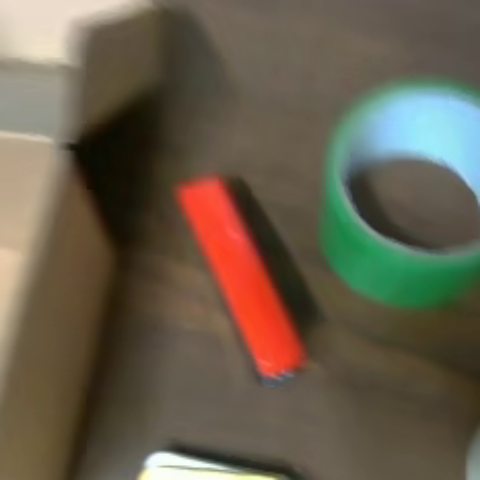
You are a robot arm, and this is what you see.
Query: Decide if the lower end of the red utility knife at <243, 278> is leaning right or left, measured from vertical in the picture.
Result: Right
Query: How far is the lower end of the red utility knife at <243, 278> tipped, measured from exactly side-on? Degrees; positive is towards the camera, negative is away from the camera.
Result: 28
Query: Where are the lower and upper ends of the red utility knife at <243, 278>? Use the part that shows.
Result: <288, 376> and <196, 178>
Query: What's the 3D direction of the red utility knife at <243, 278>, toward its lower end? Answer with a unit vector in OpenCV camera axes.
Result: (0.38, 0.78, -0.50)
